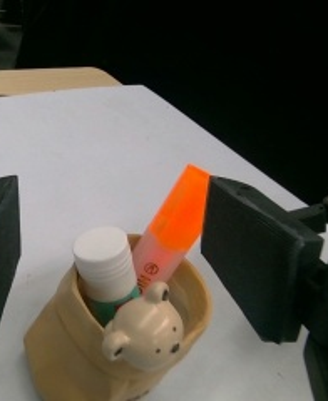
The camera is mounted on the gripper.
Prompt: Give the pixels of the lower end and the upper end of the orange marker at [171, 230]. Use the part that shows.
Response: [139, 290] and [204, 170]

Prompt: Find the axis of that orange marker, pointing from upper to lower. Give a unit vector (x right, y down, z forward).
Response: (-0.42, 0.83, 0.38)

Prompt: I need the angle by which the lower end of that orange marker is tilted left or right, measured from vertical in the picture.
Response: Left by 29°

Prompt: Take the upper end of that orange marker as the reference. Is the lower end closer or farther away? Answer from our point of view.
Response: Farther away

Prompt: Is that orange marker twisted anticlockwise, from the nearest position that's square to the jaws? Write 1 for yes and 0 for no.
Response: 0

